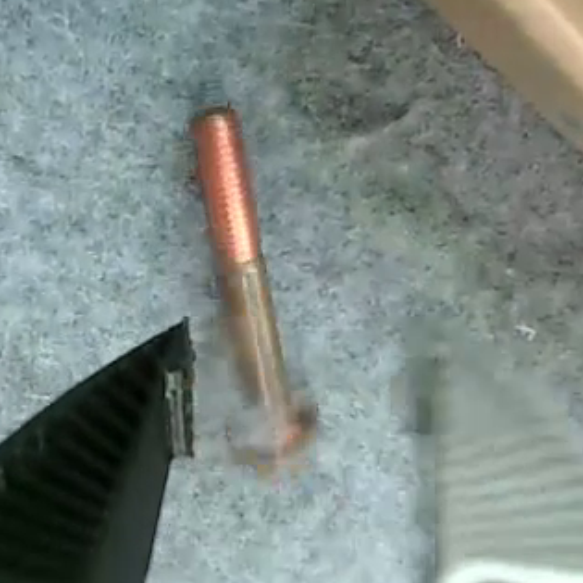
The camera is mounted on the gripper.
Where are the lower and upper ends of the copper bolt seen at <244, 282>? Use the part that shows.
<281, 460> and <209, 109>
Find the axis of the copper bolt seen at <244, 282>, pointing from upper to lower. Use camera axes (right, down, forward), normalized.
(0.16, 0.87, 0.48)
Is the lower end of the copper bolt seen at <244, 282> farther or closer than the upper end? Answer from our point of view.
farther
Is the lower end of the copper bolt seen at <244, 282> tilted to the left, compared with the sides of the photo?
no
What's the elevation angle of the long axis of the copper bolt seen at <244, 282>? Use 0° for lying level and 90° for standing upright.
5 degrees
